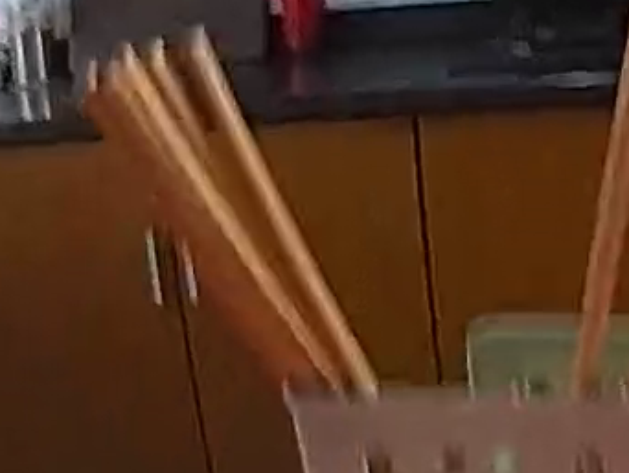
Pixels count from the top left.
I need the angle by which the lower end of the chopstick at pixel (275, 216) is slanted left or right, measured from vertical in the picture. Right by 26 degrees
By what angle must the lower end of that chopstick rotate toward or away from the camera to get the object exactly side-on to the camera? Turn it toward the camera by 16 degrees
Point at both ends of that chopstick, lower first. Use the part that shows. (367, 397) and (192, 32)
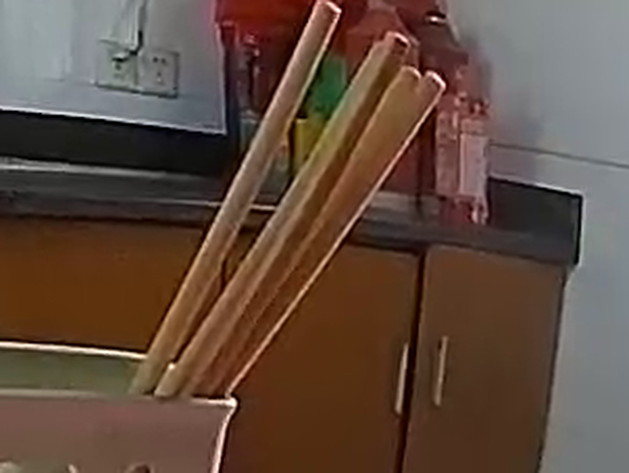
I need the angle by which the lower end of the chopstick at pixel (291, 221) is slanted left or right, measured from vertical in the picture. Left by 32 degrees
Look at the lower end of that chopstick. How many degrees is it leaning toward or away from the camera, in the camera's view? Toward the camera by 3 degrees
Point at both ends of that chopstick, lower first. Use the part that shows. (172, 406) and (401, 33)
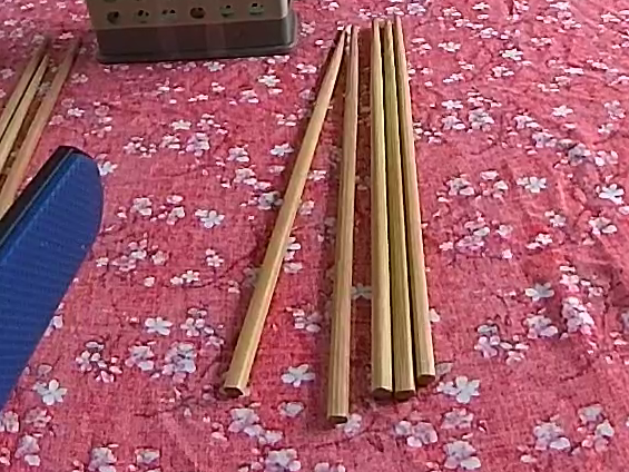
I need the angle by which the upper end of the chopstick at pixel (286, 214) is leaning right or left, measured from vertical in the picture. Right by 17 degrees
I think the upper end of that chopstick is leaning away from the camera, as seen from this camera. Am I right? Yes
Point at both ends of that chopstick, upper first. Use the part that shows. (344, 30) and (231, 395)
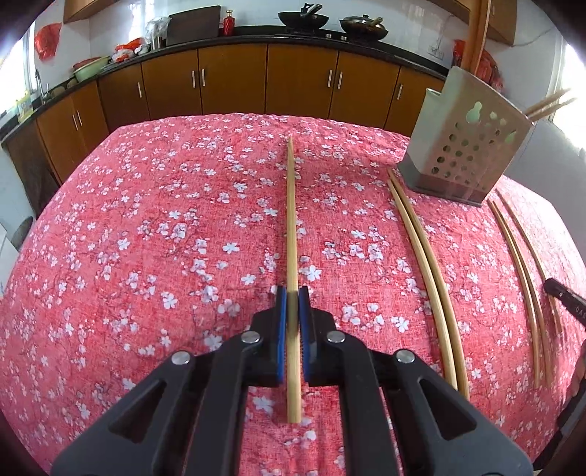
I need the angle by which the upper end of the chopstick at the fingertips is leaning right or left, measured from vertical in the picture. Left by 1 degree
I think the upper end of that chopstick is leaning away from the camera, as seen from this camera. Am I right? Yes
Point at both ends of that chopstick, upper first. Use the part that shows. (290, 136) and (294, 423)
